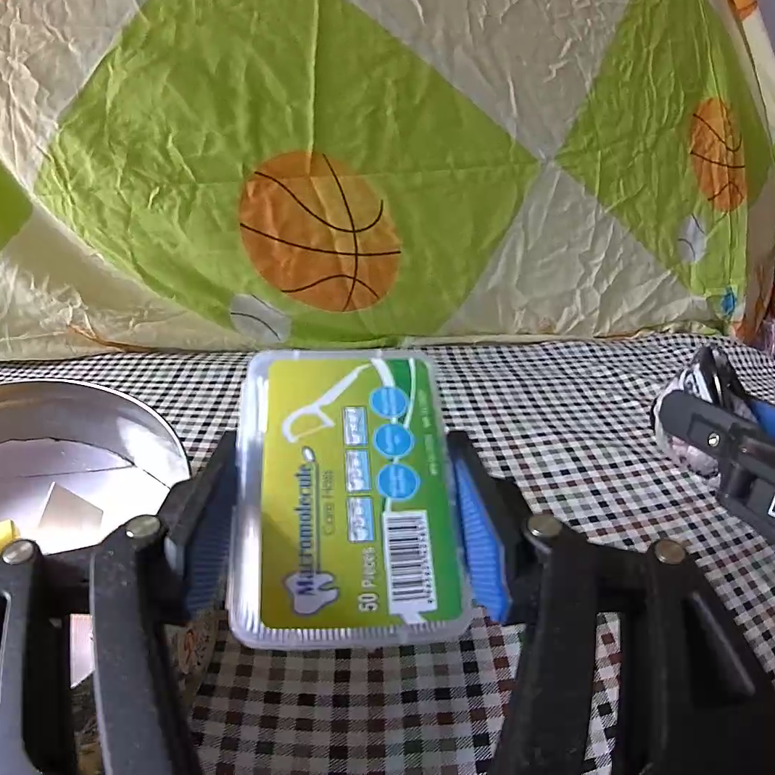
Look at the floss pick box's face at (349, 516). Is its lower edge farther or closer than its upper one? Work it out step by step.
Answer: Normal (right, down, forward): (0.12, -0.51, -0.85)
Result: closer
